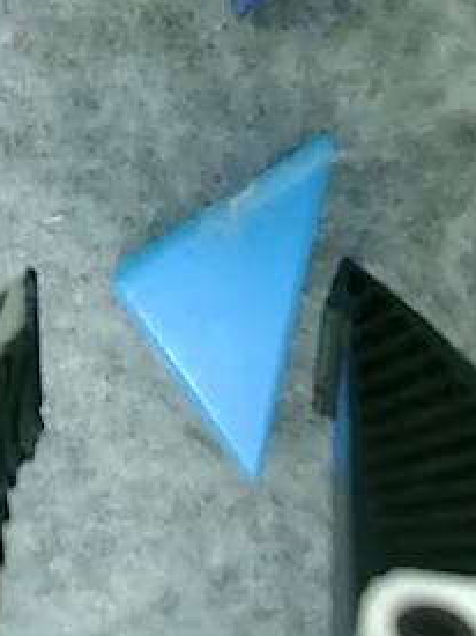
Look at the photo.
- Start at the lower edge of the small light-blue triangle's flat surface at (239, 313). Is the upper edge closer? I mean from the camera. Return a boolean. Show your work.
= Normal (right, down, forward): [0.03, 0.35, -0.94]
Result: True
